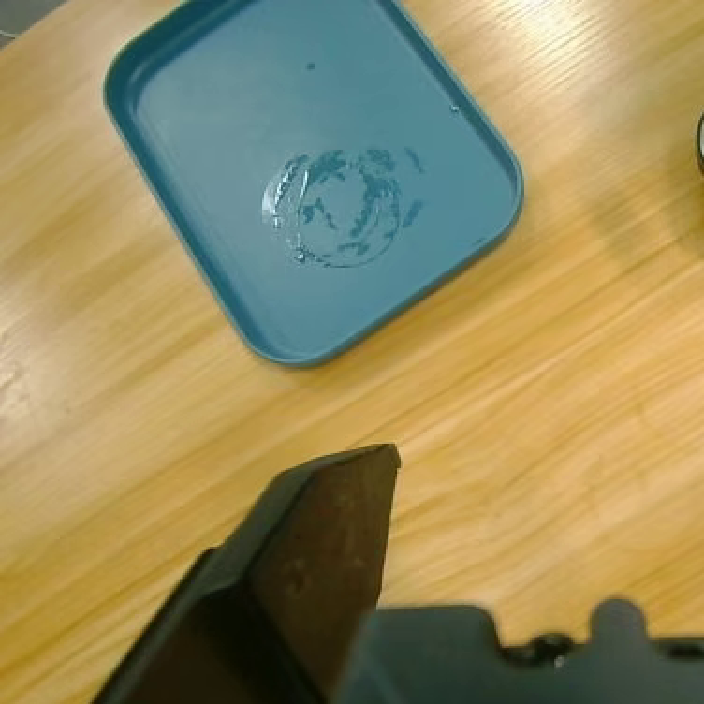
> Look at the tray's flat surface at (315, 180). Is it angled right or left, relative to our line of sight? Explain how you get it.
Normal (right, down, forward): x=-0.46, y=-0.30, z=-0.84
Result: Left.
